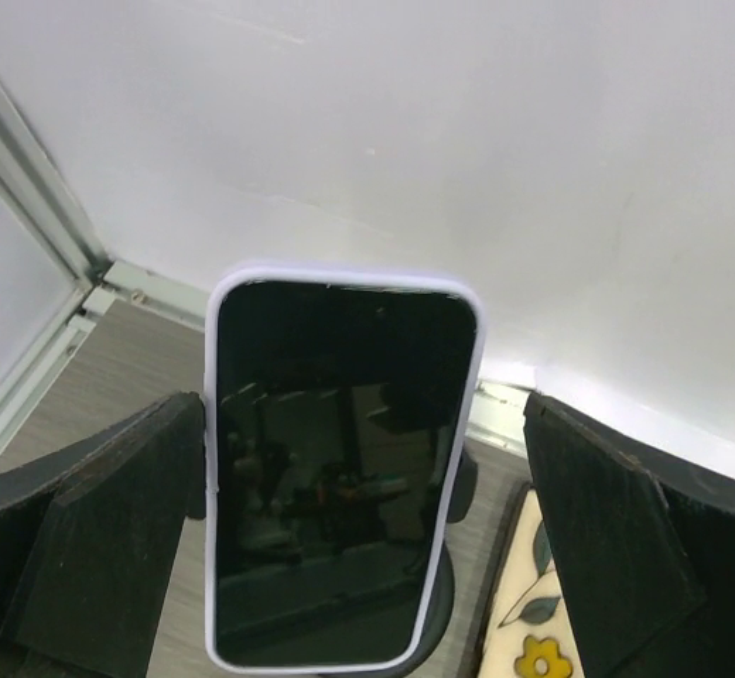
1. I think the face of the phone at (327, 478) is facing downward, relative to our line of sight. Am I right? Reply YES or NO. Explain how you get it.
Normal (right, down, forward): (0.08, 0.41, -0.91)
Result: YES
